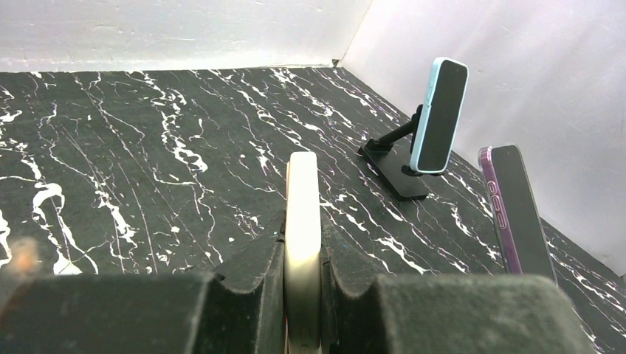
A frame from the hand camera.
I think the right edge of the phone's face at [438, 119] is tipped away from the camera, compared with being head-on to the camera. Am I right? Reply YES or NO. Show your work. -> Normal (right, down, forward): [0.55, 0.27, -0.79]
Result: YES
